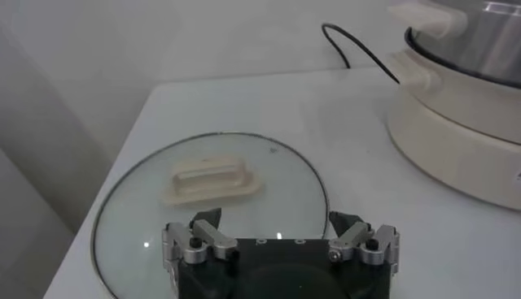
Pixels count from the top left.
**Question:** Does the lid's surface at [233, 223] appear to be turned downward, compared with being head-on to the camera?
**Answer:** no

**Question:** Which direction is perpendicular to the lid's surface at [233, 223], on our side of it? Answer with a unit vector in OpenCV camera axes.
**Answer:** (-0.02, -0.76, -0.64)

